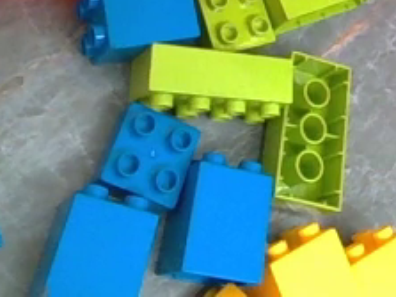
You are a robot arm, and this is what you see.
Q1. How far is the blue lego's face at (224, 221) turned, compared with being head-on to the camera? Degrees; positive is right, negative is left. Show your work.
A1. Normal (right, down, forward): [0.35, -0.15, -0.93]
Result: 22

